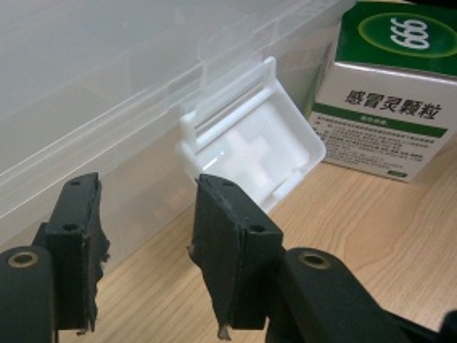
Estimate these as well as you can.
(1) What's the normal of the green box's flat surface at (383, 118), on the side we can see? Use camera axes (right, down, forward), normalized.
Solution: (-0.22, 0.68, -0.70)
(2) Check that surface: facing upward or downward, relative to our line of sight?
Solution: Down
